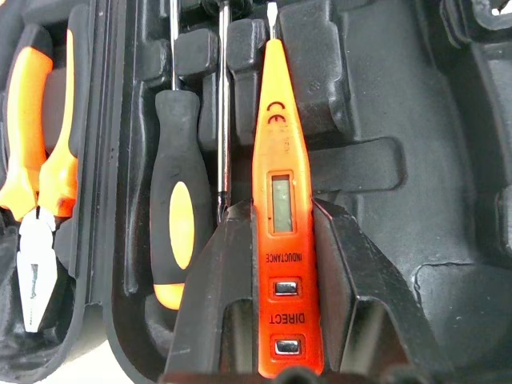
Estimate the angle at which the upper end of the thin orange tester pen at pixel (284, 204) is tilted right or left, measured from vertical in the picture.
left by 3 degrees
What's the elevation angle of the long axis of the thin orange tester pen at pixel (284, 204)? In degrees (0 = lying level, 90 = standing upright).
5 degrees
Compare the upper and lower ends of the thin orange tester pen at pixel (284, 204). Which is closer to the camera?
lower
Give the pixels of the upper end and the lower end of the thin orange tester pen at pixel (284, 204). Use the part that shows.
(274, 38) and (294, 378)
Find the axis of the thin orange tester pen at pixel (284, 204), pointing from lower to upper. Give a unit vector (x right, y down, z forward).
(-0.03, -0.96, 0.29)
